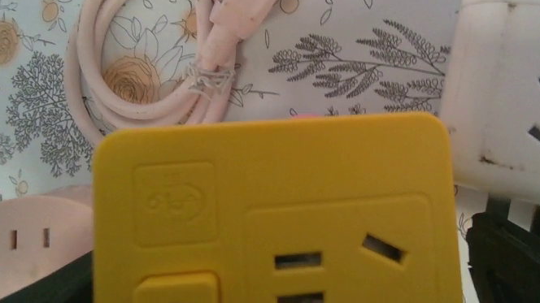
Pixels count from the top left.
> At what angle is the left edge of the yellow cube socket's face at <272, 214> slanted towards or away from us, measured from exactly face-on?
5° away
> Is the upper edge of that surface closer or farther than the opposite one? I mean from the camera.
closer
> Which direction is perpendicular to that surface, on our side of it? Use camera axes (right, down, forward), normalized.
[-0.09, 0.08, -0.99]
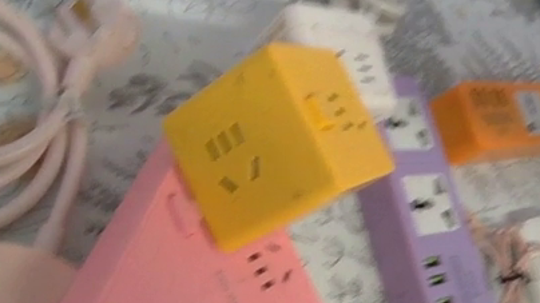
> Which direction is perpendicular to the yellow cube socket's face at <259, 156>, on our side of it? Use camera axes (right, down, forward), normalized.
[-0.52, 0.10, -0.85]
